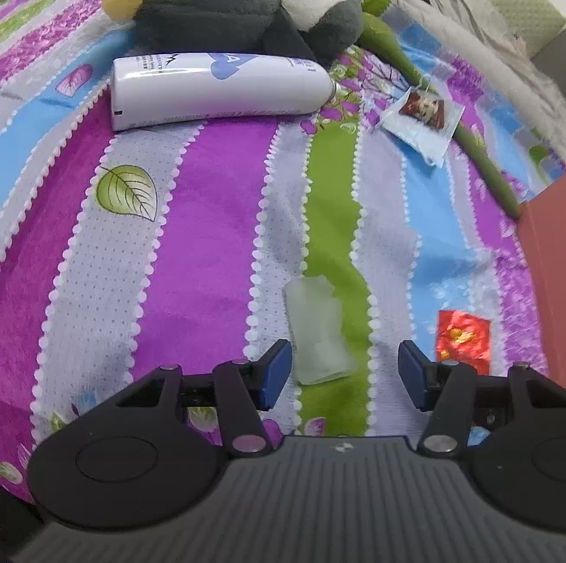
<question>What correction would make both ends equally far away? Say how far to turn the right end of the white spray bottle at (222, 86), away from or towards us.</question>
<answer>Turn it towards us by 27 degrees</answer>
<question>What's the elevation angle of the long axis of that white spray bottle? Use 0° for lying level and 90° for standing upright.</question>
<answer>4 degrees</answer>
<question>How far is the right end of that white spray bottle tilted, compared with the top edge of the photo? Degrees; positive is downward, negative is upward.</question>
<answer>-2</answer>
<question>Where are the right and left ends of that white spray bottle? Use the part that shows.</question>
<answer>(336, 90) and (110, 98)</answer>
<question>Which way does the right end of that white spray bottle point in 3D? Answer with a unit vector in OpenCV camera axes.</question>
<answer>x=0.81, y=-0.32, z=0.49</answer>
